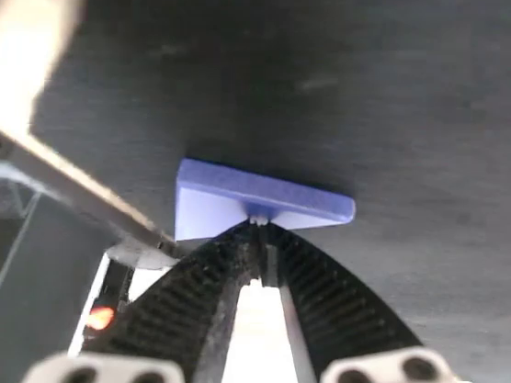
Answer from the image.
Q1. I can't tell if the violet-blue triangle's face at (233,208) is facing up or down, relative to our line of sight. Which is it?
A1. down

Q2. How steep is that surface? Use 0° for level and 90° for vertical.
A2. 3°

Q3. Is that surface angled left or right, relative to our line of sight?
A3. left

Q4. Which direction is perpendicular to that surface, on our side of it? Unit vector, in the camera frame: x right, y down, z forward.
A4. [-0.14, 0.92, -0.38]

